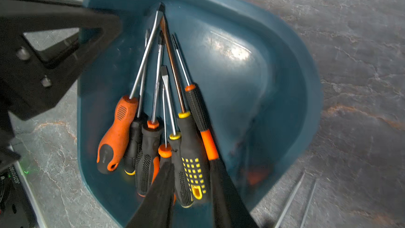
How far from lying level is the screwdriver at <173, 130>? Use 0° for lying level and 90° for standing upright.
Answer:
17°
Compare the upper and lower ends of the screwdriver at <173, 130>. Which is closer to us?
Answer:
the upper end
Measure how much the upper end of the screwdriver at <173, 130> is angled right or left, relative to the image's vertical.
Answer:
left by 9°
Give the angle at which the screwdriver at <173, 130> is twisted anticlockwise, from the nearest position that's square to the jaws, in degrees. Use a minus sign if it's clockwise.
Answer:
11
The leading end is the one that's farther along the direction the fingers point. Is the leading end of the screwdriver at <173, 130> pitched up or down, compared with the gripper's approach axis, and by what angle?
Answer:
up by 63°
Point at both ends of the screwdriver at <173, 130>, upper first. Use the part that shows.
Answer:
<163, 65> and <185, 208>
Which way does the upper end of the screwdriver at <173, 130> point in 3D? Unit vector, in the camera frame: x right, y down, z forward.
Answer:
[-0.16, -0.97, -0.17]
